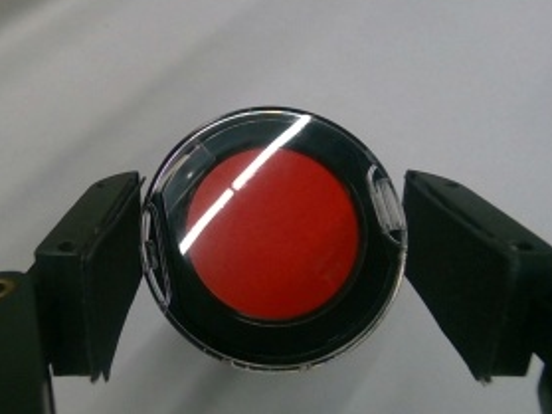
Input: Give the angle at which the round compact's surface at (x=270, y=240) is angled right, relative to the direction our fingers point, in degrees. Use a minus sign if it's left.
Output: 2
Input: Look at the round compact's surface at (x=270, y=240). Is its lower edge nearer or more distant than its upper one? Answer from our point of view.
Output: Nearer.
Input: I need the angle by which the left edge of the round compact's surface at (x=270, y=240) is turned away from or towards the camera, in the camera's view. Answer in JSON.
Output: {"direction": "towards", "degrees": 7}
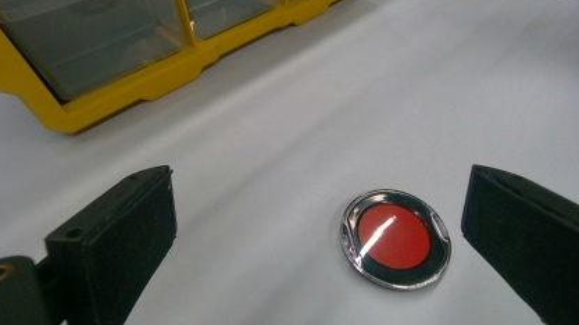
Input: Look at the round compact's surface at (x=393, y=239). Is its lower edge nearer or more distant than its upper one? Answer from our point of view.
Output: Nearer.
